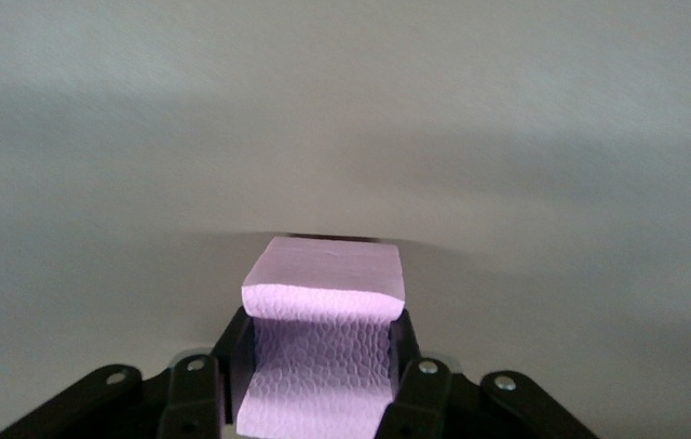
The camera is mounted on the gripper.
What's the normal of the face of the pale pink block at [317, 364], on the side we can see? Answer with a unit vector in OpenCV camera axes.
x=-0.04, y=0.19, z=-0.98
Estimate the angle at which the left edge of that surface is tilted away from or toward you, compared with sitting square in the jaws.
2° away
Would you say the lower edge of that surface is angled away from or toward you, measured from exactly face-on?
Away
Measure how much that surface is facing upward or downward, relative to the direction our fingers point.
1° down
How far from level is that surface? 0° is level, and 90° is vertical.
4°
